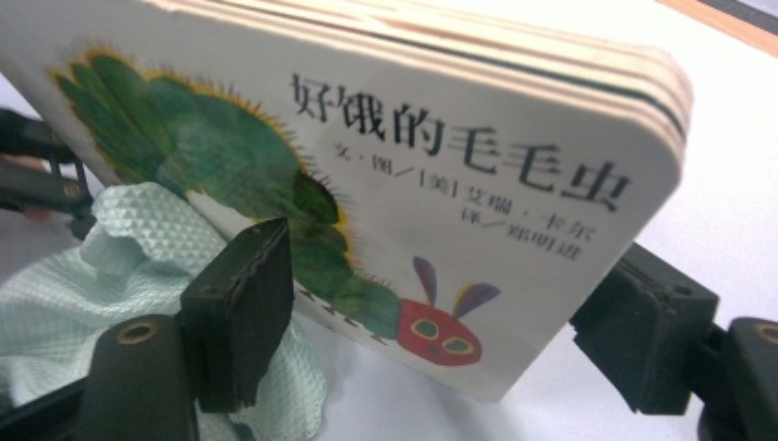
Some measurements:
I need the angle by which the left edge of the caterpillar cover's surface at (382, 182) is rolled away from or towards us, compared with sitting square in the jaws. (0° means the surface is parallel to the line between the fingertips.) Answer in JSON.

{"direction": "away", "degrees": 28}

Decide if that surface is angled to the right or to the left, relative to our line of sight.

left

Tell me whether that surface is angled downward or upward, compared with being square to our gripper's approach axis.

down

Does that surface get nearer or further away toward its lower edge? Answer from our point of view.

further away

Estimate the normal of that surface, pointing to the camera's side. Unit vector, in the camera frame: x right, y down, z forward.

x=-0.46, y=0.70, z=-0.55

